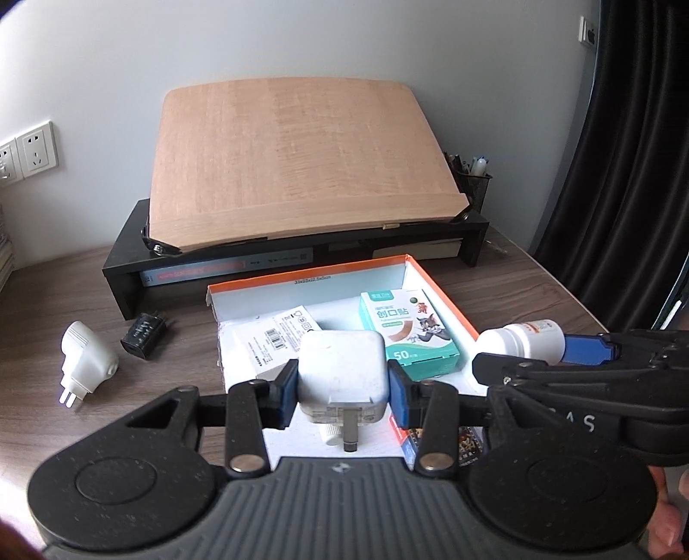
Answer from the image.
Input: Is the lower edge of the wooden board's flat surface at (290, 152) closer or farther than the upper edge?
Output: closer
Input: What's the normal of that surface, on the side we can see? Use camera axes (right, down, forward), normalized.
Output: (0.23, -0.31, -0.92)
